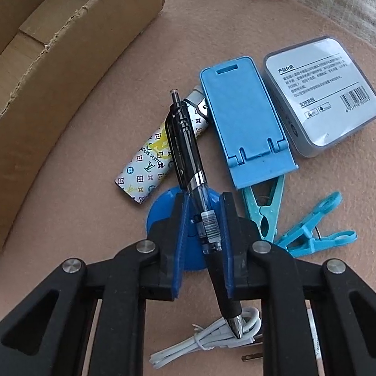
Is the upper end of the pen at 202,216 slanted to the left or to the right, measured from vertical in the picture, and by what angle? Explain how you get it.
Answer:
Ends: upper 170,90; lower 238,339
Result: left by 15 deg
